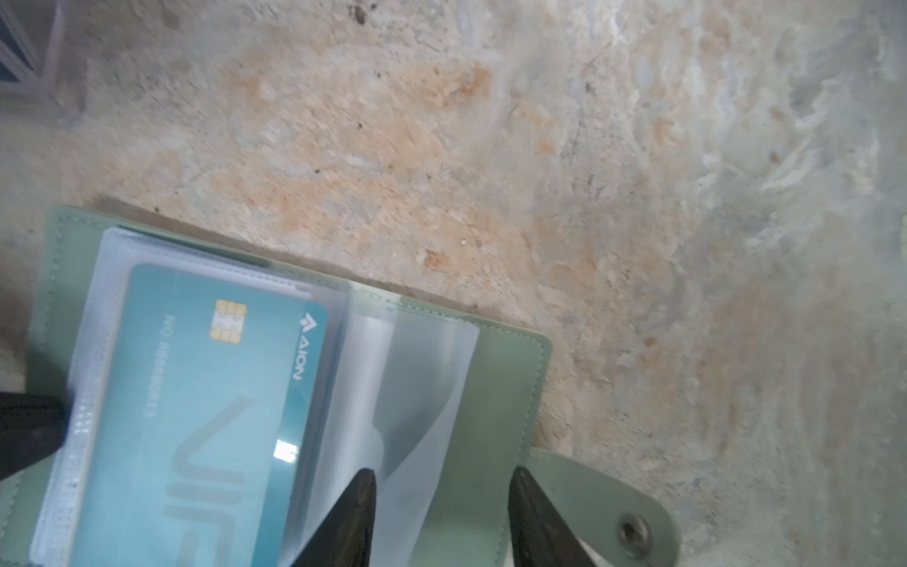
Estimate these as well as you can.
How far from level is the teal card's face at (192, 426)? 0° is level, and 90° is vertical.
1 degree

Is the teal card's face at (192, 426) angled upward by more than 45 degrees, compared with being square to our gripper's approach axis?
No

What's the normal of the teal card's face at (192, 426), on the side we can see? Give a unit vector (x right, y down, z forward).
x=0.21, y=-0.04, z=-0.98

